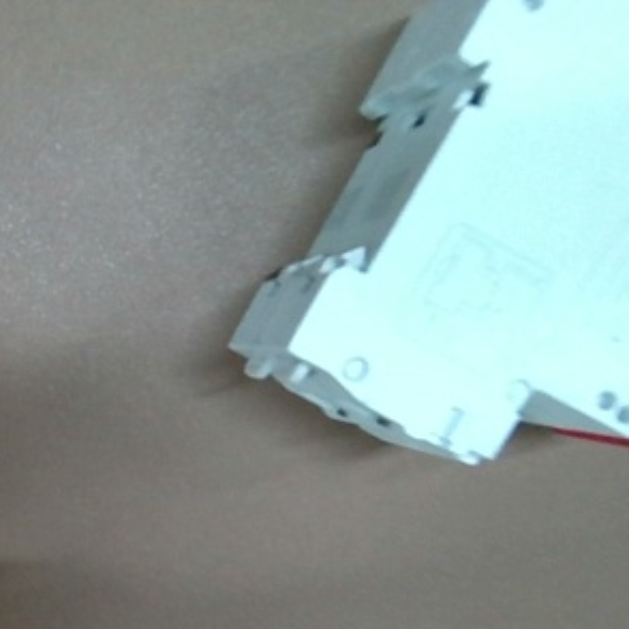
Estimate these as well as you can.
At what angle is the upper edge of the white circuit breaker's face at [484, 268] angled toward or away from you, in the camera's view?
4° away.
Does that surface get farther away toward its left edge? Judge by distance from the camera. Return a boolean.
False
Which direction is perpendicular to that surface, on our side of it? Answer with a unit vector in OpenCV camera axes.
[0.40, -0.02, -0.92]
